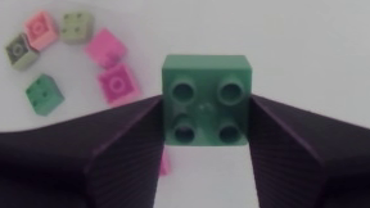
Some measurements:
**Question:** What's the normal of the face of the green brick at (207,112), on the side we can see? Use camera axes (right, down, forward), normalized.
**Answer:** x=-0.08, y=0.25, z=-0.96

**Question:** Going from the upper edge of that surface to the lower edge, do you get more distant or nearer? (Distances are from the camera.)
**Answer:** More distant

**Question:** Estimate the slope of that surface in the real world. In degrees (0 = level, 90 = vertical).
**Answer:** 22°

